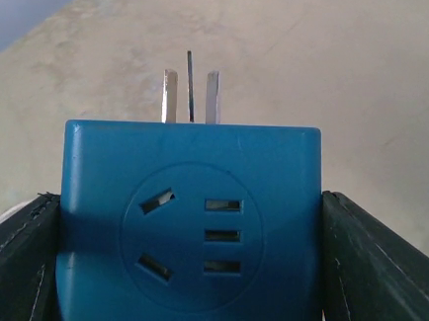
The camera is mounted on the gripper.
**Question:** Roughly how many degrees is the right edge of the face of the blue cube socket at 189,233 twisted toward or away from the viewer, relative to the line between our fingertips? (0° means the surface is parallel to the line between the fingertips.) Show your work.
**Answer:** Normal (right, down, forward): x=0.08, y=0.07, z=-0.99
Line between the fingertips: x=1.00, y=0.00, z=0.05
Result: Away by 2 degrees.

